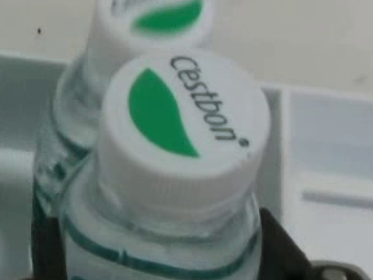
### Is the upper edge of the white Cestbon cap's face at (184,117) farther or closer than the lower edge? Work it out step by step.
Normal (right, down, forward): x=0.11, y=-0.61, z=-0.78
Result: farther

